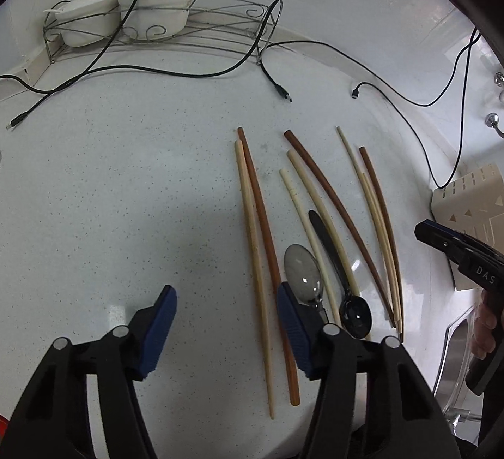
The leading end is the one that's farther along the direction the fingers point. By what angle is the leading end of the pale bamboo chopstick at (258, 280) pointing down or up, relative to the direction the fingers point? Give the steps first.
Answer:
Ends: upper (237, 140); lower (272, 419)
Axis, lower to upper (right, down, forward): x=-0.14, y=-0.97, z=0.18
Fingers: x=-0.12, y=-0.23, z=0.97
Result: 65 degrees up.
